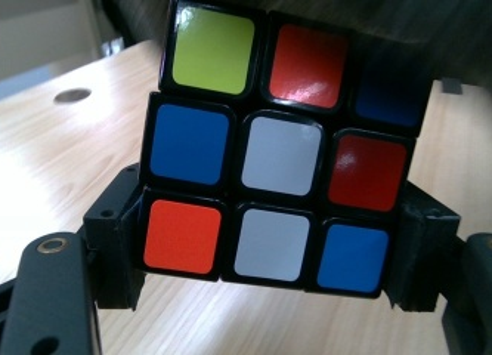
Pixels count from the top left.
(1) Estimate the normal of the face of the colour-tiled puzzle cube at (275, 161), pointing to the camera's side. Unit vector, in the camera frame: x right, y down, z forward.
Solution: x=0.06, y=0.12, z=-0.99
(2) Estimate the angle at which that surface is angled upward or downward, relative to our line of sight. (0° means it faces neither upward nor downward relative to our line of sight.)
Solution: downward by 4 deg
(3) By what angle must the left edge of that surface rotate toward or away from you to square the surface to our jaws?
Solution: turn it toward me by 1 deg
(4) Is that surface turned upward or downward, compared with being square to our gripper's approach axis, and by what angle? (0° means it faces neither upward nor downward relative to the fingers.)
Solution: upward by 11 deg
